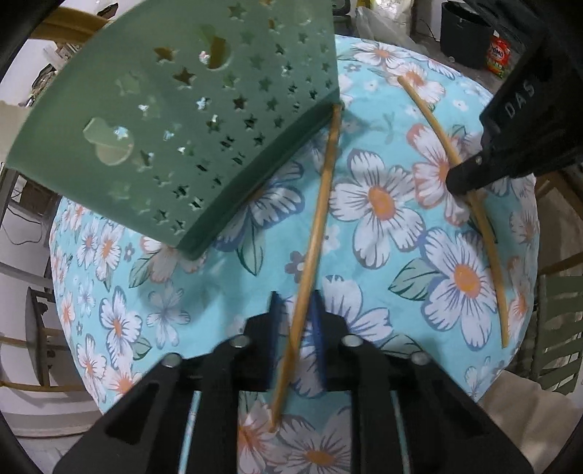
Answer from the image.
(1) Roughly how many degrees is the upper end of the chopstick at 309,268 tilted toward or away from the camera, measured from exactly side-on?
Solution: 19° away from the camera.
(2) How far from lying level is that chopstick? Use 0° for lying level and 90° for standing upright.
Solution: 1°.
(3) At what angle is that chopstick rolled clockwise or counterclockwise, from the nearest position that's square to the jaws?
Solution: 14° clockwise.
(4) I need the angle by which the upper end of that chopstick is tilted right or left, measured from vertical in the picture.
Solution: 12° right.
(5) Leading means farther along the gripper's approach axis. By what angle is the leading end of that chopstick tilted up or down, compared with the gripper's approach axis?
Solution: 59° up.
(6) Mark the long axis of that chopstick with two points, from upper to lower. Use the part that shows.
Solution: 338,104 and 272,429
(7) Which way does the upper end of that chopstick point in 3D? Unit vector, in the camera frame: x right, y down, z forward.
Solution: (0.21, -0.93, 0.29)
